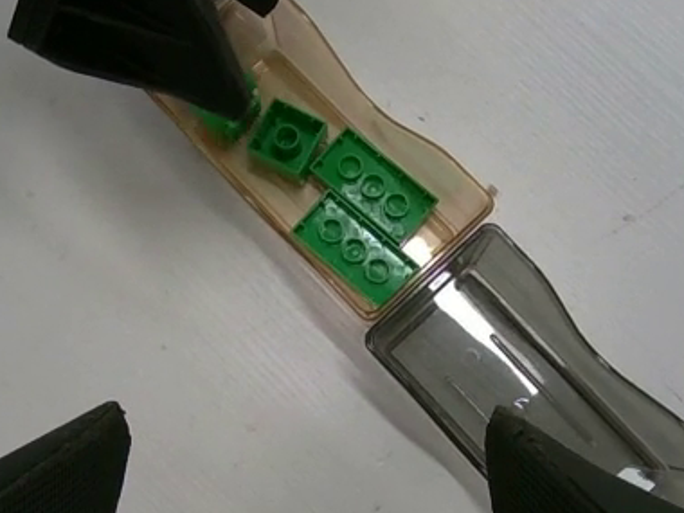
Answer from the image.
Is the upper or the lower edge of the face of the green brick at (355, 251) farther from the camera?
Upper.
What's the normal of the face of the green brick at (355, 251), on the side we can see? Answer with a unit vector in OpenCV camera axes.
(-0.08, -0.17, -0.98)
